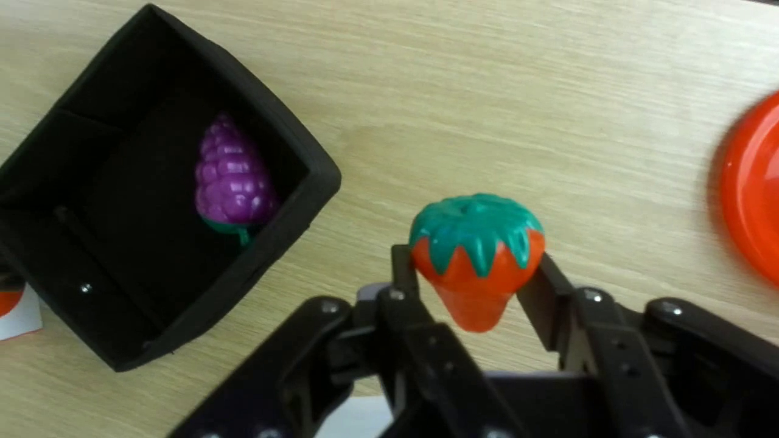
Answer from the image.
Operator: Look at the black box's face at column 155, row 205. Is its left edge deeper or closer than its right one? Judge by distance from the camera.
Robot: Deeper
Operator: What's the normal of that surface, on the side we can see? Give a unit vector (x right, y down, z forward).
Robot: x=-0.11, y=0.03, z=-0.99
